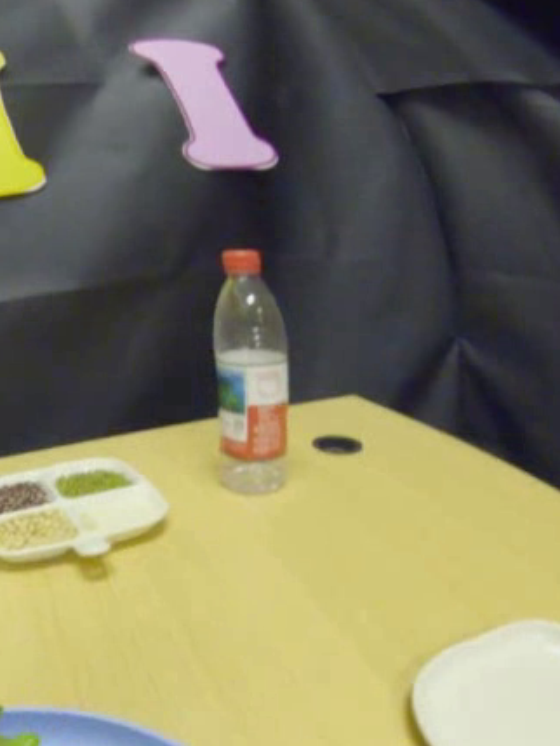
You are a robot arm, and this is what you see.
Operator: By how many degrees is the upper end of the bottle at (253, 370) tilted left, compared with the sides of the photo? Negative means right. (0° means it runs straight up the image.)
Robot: 3
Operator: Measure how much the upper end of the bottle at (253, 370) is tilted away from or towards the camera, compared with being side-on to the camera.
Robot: 7 degrees towards the camera.
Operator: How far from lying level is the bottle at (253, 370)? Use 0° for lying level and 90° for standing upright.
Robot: 84 degrees.
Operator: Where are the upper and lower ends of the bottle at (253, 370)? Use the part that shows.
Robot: (239, 249) and (252, 493)
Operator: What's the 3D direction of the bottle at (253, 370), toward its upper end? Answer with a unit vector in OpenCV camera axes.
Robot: x=0.00, y=-0.99, z=-0.12
